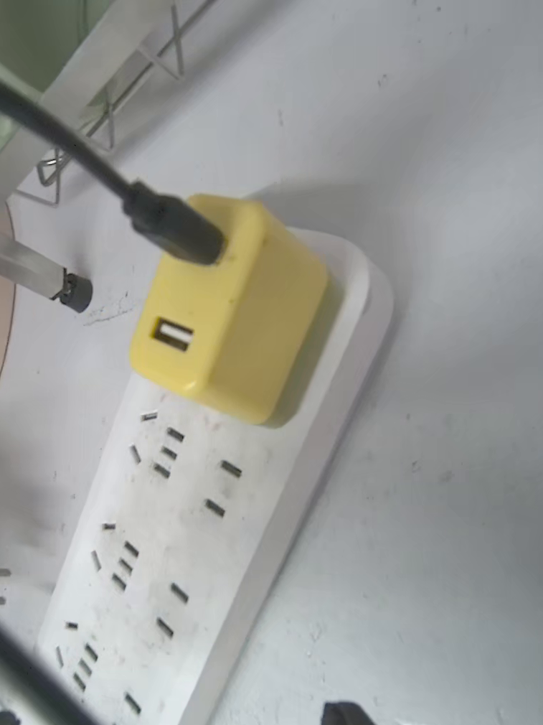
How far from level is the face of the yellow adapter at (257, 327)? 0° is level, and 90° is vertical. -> 84°
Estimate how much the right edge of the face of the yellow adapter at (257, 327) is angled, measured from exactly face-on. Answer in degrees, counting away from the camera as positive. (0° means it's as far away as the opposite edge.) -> 52
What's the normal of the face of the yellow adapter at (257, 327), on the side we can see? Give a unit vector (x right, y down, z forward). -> (0.77, 0.31, -0.56)
